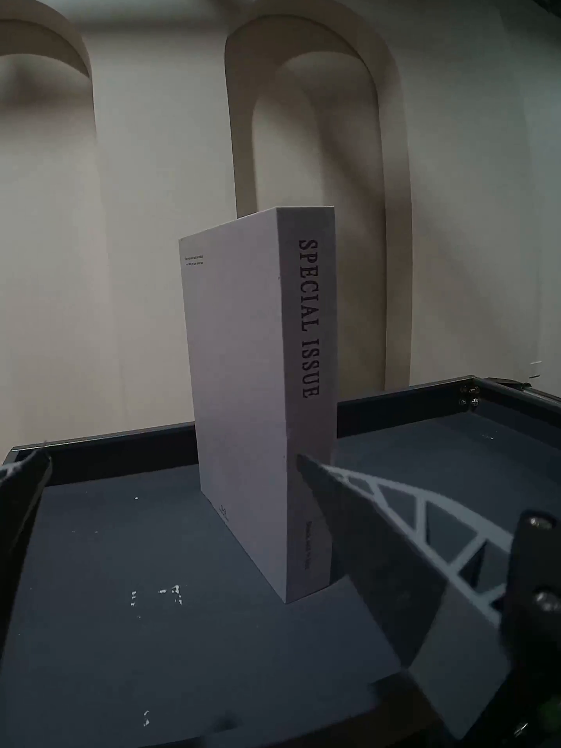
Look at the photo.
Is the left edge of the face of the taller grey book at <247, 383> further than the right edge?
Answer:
yes
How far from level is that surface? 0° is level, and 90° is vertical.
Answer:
89 degrees
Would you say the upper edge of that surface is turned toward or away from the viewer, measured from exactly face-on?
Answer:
toward the viewer
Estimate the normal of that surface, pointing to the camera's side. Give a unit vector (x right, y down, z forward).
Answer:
x=-0.83, y=0.19, z=-0.52
